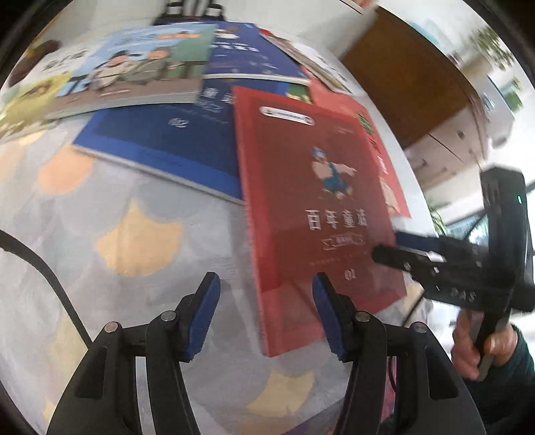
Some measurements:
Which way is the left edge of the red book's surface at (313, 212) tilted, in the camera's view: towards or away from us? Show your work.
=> Normal (right, down, forward): [0.39, -0.26, -0.88]
Result: Towards
